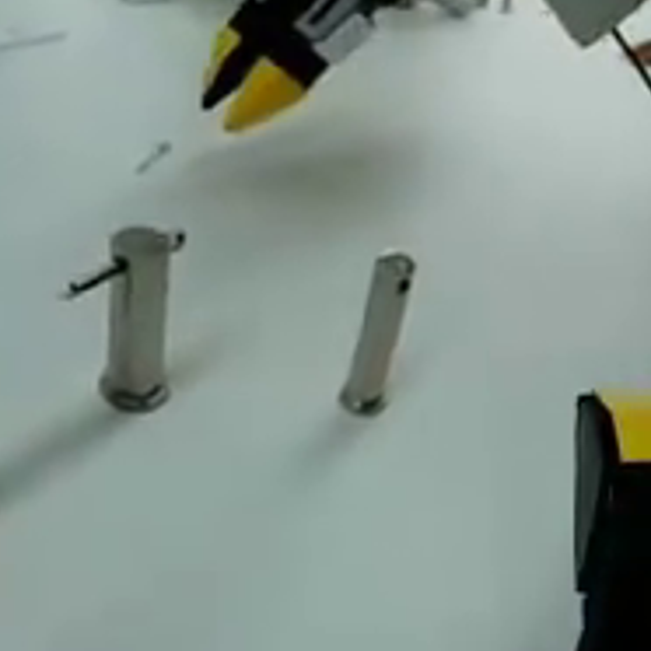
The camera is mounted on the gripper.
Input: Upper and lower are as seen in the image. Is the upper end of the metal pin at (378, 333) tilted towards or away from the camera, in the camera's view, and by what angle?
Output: 34 degrees towards
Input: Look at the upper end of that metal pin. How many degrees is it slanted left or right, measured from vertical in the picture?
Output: 13 degrees right
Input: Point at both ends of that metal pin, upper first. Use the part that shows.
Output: (396, 252) and (359, 414)
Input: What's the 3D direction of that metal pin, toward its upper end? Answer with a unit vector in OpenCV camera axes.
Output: (0.15, -0.82, -0.56)
